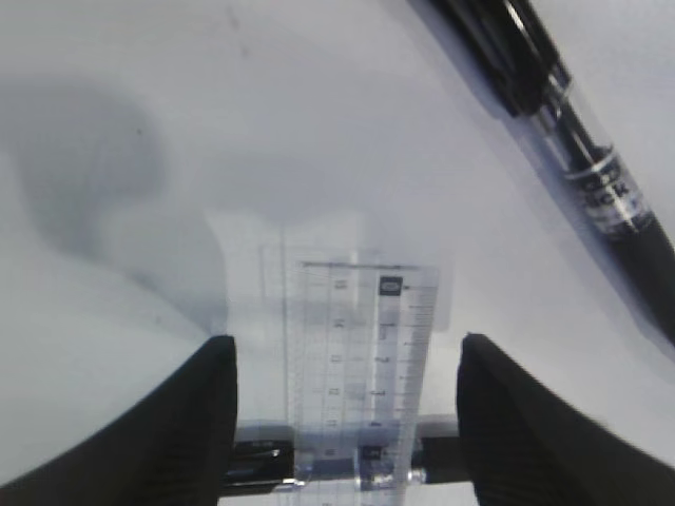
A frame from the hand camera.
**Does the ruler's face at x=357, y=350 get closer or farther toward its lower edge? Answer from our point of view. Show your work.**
Normal (right, down, forward): [0.02, 0.37, -0.93]
Result: Farther

